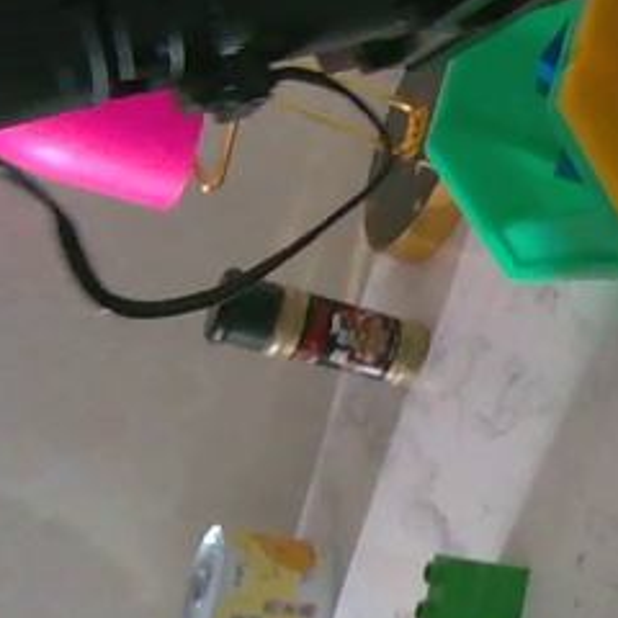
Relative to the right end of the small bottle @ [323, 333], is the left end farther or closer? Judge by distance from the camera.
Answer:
Closer
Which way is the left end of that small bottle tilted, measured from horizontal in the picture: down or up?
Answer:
Up
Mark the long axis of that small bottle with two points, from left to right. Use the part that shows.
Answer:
[210, 307] and [427, 358]
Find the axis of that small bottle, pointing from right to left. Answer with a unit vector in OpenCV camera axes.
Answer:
[-0.95, -0.24, -0.20]
